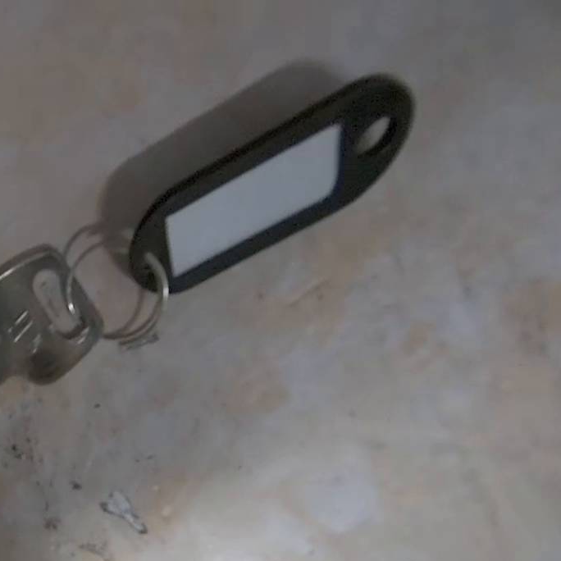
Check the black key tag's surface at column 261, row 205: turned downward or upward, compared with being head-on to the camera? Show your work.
Normal (right, down, forward): (0.48, 0.24, -0.84)
Result: Down
